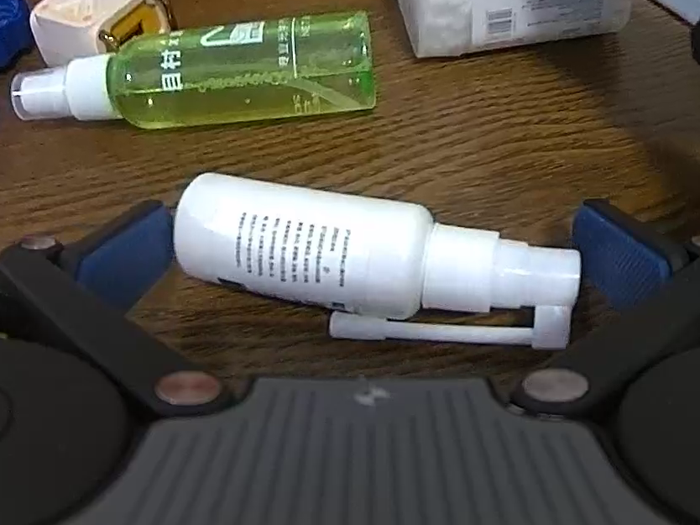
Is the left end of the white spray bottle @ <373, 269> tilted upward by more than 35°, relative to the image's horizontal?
no
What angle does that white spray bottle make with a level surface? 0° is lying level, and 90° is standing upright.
13°
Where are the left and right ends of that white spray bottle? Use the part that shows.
<176, 208> and <575, 314>
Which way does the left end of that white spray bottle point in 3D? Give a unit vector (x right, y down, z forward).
[-0.96, -0.27, 0.03]
